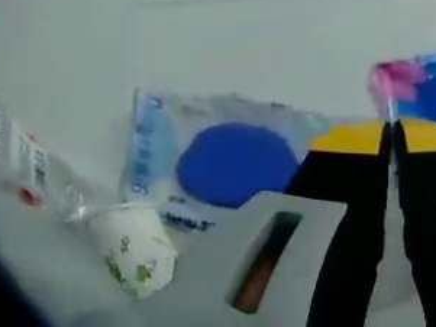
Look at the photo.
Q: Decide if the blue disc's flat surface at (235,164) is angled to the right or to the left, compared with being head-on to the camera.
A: to the left
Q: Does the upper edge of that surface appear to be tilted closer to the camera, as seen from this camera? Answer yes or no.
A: no
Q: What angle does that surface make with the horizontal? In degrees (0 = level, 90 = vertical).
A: 2°
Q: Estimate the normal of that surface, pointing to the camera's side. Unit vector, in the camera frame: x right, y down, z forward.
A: x=-0.22, y=-0.27, z=-0.94
